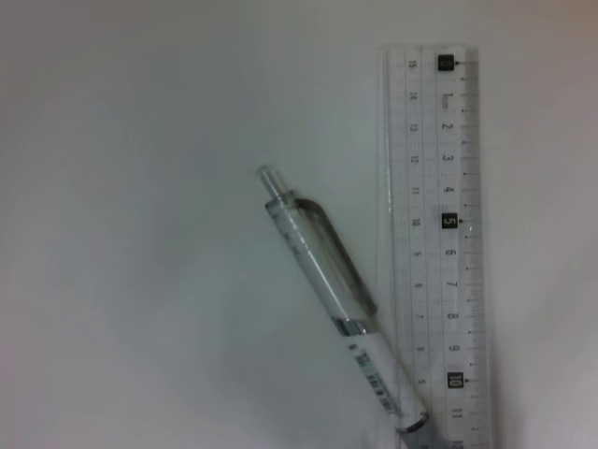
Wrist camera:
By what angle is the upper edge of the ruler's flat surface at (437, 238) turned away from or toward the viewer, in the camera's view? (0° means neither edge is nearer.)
2 degrees toward
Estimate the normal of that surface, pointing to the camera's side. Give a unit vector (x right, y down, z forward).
(-0.13, 0.00, -0.99)
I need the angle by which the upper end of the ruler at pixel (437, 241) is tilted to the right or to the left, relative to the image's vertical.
3 degrees left
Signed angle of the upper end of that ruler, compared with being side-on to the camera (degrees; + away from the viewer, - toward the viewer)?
-2
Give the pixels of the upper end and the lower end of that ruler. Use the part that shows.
(426, 41) and (450, 448)
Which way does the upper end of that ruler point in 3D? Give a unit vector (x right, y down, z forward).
(-0.06, -1.00, 0.01)
